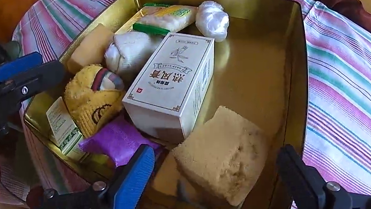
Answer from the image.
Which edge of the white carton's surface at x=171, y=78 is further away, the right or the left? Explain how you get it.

Normal (right, down, forward): [-0.10, -0.57, -0.82]
Result: Left

